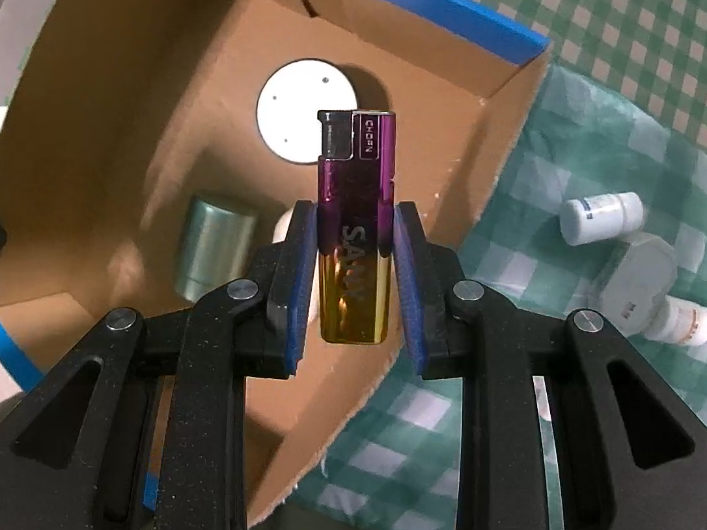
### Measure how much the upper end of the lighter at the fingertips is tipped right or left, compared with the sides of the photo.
Left by 1°

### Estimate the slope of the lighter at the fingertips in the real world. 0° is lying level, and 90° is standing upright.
2°

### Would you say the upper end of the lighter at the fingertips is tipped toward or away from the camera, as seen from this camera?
Toward the camera

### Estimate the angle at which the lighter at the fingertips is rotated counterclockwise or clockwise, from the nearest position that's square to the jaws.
Counterclockwise by 1°

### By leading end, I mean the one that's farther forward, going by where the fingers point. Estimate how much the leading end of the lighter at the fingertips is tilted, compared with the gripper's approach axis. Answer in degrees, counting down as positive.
-69

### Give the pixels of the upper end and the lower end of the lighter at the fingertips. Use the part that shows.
[355, 110] and [358, 344]

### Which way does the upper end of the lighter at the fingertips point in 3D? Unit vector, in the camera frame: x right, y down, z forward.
x=-0.01, y=-0.96, z=-0.26

